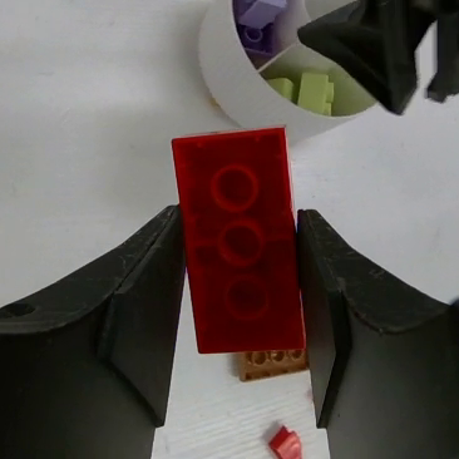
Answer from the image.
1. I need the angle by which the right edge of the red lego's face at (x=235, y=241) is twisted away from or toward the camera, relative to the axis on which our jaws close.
2 deg toward
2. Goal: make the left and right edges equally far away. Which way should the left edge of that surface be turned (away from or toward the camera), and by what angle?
turn it 5 deg toward the camera
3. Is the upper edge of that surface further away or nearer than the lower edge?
nearer
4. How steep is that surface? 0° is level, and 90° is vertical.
33 deg
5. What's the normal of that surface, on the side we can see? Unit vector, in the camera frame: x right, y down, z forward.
x=-0.10, y=0.21, z=-0.97
